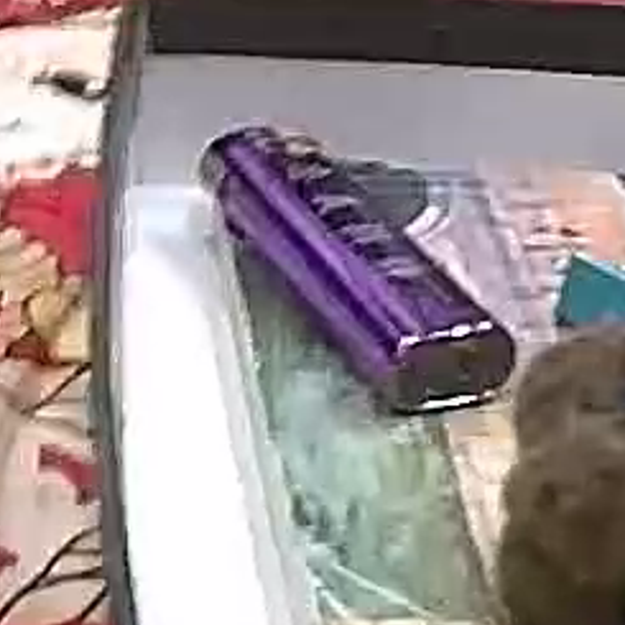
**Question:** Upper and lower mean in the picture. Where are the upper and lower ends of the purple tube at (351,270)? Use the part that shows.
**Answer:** (225,132) and (477,409)

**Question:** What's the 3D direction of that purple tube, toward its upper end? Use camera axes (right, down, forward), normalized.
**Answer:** [-0.40, -0.47, 0.79]

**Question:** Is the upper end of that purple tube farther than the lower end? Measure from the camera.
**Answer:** Yep.

